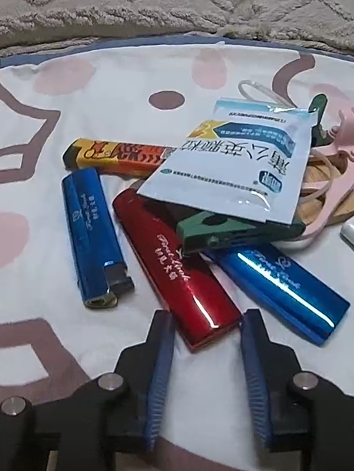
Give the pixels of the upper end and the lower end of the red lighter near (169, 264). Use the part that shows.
(122, 191) and (218, 336)

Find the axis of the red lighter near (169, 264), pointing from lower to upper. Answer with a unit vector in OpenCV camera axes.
[-0.49, -0.68, 0.54]

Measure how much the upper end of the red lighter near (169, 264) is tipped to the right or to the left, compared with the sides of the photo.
Left by 34°

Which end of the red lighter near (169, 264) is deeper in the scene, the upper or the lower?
Upper

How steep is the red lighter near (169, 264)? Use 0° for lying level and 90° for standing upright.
3°

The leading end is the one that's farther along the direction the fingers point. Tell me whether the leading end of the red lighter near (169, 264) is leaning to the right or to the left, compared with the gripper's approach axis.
Left

